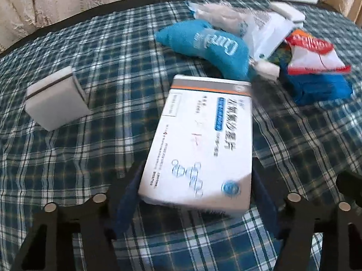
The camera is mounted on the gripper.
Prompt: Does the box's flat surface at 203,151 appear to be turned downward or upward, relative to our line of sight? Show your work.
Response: Normal (right, down, forward): (-0.11, -0.48, -0.87)
Result: Up

